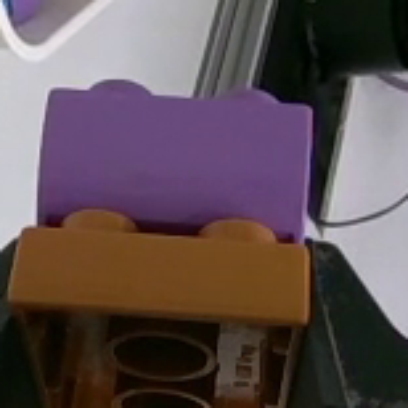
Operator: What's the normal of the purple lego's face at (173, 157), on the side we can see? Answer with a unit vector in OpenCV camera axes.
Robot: [0.00, -0.16, -0.99]
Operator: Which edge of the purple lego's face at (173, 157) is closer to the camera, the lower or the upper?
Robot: lower
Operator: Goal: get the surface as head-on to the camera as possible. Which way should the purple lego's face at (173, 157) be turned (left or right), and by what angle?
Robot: turn it 2° right
